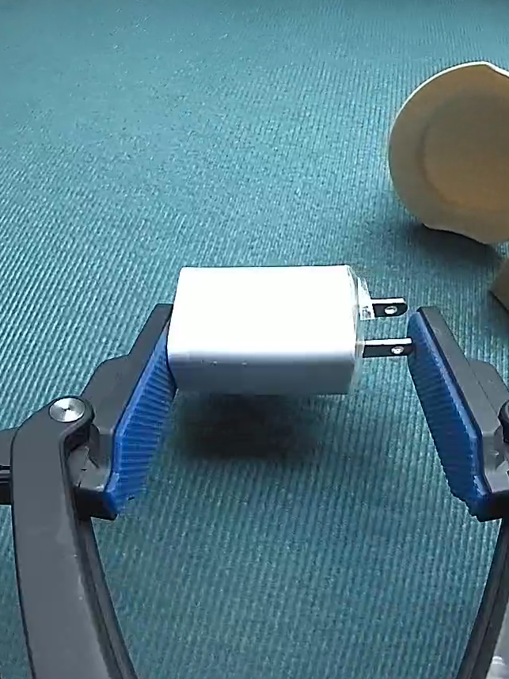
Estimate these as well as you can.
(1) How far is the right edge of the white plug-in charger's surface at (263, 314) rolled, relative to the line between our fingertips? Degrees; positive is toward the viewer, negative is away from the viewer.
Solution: 1
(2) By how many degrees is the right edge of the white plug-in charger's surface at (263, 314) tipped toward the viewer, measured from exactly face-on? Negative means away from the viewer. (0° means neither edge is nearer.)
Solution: 3
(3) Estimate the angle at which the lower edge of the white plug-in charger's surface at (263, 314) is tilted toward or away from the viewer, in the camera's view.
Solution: toward the viewer by 29°
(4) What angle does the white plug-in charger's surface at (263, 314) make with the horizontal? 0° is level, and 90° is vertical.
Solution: 4°
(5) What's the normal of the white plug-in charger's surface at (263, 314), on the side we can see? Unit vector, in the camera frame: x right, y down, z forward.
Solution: (-0.06, -0.44, -0.90)
